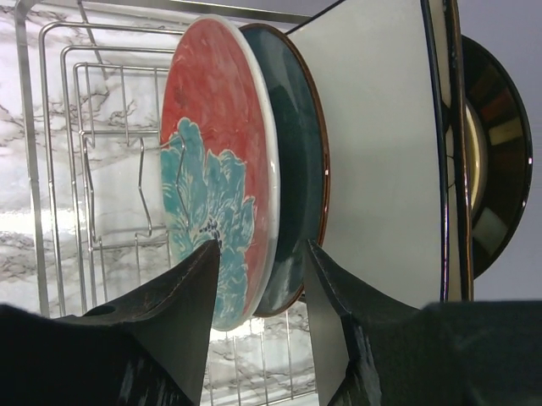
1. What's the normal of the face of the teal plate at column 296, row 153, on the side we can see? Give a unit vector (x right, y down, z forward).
(-0.81, 0.06, -0.59)
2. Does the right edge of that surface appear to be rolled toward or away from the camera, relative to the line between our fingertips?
Toward
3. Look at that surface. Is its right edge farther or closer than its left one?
Closer
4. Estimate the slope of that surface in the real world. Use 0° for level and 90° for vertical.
72°
